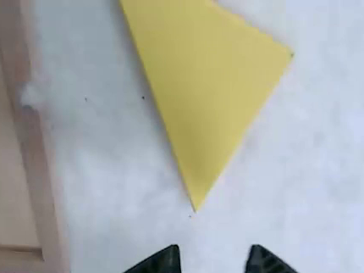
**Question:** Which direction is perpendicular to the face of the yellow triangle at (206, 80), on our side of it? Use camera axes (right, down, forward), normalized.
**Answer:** (-0.07, 0.32, -0.94)

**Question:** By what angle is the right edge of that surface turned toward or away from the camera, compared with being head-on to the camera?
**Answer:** 1 deg toward the camera

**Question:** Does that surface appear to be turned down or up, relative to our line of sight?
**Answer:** down

